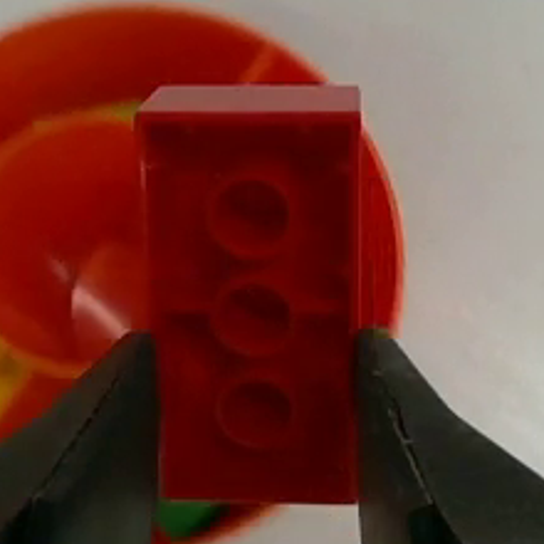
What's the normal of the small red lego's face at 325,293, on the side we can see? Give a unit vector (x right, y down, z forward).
[-0.01, 0.36, -0.93]
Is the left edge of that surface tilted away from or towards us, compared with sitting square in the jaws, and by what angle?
1 degree towards us.
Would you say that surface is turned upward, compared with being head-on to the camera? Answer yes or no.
No.
